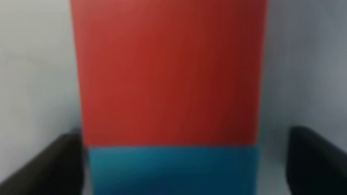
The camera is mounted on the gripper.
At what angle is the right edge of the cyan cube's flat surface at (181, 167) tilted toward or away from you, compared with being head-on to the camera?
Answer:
2° away
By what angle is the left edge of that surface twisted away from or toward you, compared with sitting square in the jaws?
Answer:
2° away
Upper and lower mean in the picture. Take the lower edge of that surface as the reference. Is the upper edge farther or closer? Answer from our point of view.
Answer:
Closer
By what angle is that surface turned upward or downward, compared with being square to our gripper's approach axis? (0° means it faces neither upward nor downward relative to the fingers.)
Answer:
3° up
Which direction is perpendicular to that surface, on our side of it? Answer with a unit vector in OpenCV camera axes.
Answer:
x=0.01, y=0.44, z=-0.90
